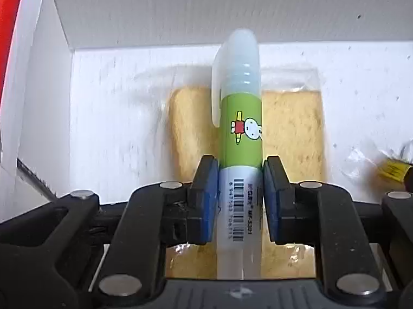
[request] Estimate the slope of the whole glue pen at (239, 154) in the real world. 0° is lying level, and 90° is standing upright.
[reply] 2 deg.
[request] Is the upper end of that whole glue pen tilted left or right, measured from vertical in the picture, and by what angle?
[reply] 0 deg.
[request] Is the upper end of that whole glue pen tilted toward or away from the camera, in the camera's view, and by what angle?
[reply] 25 deg away.
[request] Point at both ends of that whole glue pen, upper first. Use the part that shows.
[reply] (238, 29) and (240, 279)
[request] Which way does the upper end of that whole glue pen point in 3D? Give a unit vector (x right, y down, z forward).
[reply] [0.03, -0.92, 0.38]
